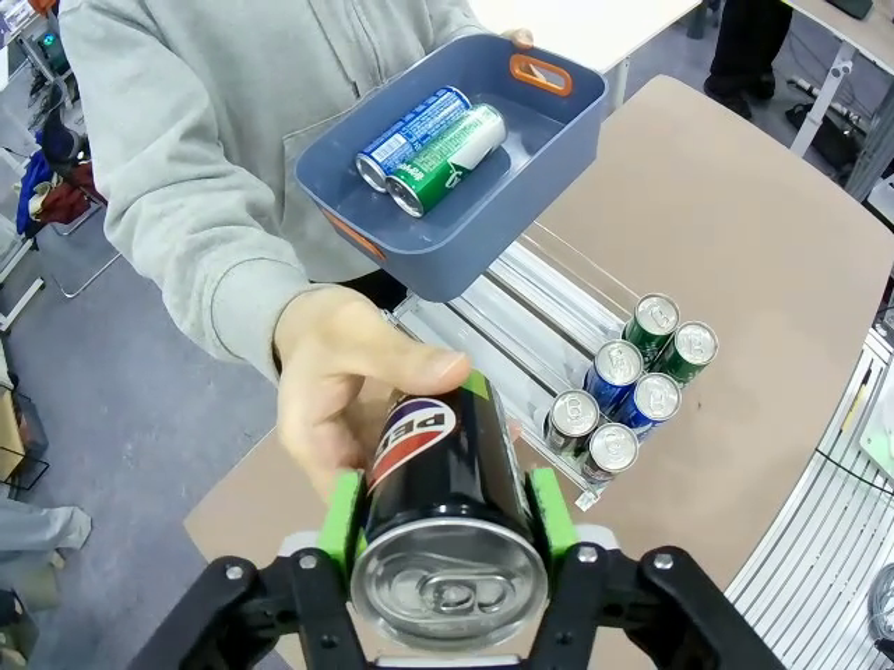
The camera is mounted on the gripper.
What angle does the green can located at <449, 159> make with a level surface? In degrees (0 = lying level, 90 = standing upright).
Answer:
2°
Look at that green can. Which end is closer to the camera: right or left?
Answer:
the left end
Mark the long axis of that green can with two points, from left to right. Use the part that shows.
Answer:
<400, 205> and <499, 113>
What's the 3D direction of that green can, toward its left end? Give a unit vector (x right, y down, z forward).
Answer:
[-0.65, 0.73, -0.19]
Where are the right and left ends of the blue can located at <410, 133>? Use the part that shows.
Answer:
<463, 94> and <359, 174>
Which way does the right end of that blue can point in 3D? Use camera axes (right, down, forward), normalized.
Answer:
[0.69, -0.70, 0.21]
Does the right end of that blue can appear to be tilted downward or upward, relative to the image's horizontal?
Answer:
upward
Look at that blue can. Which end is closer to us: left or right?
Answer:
the left end
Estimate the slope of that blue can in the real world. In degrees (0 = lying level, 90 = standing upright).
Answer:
0°
